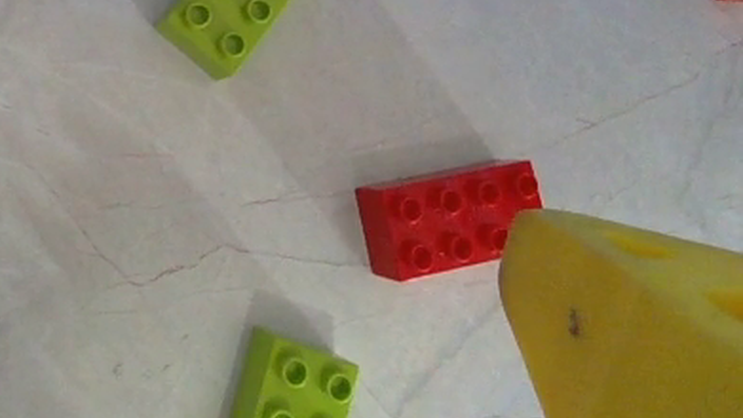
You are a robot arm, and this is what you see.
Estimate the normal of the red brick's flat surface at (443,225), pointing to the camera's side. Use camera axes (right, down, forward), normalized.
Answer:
[0.45, 0.01, -0.89]
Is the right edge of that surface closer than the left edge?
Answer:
no
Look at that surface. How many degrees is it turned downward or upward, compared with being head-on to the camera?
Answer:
1 degree down
